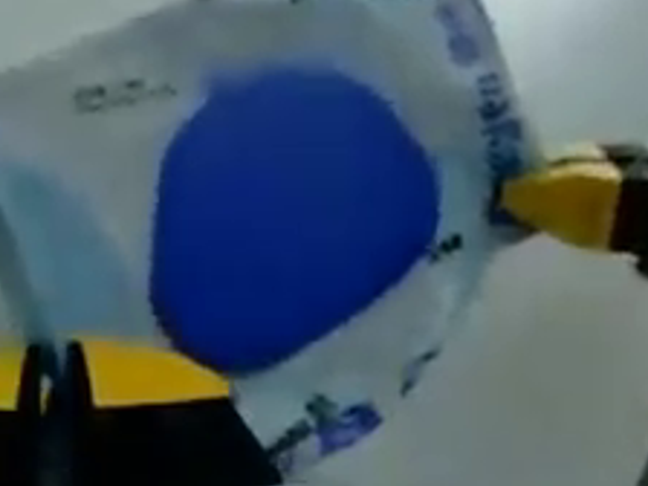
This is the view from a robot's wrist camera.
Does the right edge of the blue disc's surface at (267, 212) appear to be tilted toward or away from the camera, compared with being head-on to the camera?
Away
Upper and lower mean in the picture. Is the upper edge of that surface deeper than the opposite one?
Yes
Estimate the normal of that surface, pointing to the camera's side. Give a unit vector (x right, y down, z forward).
x=0.71, y=-0.09, z=-0.70
